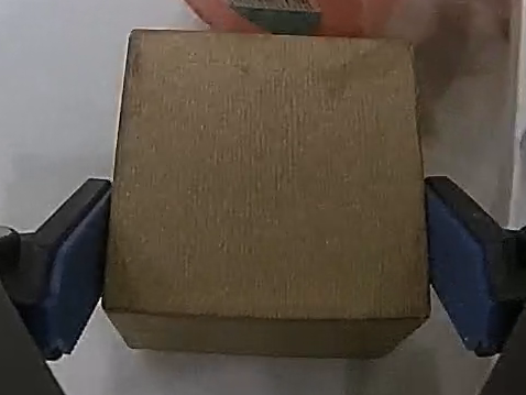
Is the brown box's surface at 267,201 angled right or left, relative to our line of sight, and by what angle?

1 degree right

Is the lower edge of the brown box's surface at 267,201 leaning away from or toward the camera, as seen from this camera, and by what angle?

18 degrees toward

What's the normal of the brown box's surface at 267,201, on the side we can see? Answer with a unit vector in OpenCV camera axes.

x=0.01, y=-0.31, z=-0.95

